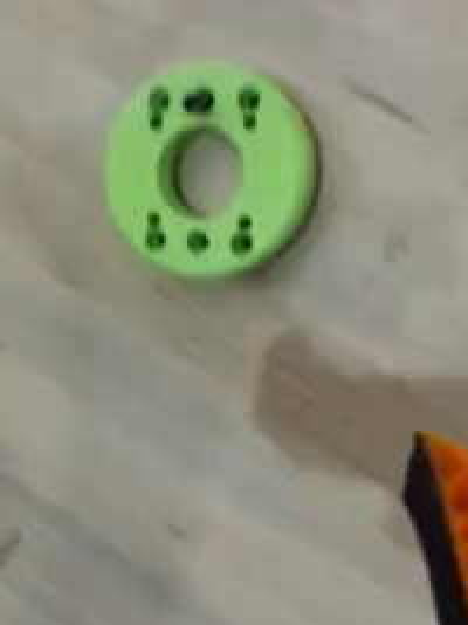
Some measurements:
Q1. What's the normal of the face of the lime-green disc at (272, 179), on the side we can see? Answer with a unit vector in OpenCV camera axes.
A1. (-0.28, 0.07, -0.96)

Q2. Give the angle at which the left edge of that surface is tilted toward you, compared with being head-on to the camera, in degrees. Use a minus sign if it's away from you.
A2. -14

